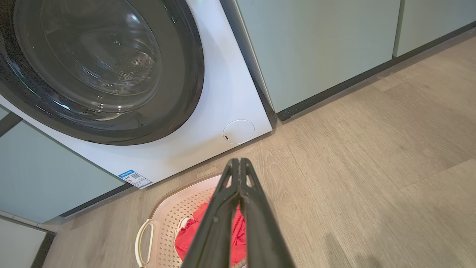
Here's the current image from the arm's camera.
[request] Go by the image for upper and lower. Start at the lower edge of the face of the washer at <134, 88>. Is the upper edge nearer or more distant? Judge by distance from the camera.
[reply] nearer
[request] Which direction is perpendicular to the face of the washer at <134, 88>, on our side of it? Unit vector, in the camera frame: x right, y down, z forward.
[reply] x=0.13, y=0.64, z=-0.76
